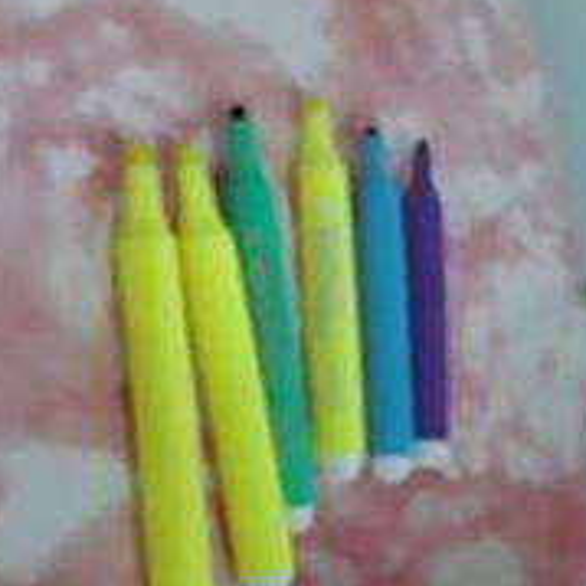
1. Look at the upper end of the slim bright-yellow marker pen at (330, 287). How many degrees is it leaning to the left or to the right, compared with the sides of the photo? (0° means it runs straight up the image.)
4° left.
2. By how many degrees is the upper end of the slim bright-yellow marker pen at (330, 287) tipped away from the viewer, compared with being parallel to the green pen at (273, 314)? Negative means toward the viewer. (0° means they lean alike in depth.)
8
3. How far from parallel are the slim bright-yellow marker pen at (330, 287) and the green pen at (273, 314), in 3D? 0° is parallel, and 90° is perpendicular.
10°.
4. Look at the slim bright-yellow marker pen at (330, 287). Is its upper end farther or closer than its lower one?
Farther.
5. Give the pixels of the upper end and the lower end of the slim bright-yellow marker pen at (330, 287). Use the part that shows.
(314, 99) and (341, 476)
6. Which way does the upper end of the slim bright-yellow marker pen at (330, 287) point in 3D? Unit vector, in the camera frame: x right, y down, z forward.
[-0.05, -0.95, 0.30]
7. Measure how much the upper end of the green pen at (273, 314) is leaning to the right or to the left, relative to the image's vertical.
10° left.
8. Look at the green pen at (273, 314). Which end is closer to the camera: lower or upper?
Lower.
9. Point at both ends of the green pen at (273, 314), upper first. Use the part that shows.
(234, 106) and (307, 525)
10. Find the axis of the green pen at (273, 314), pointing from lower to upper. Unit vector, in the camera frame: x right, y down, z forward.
[-0.16, -0.97, 0.17]
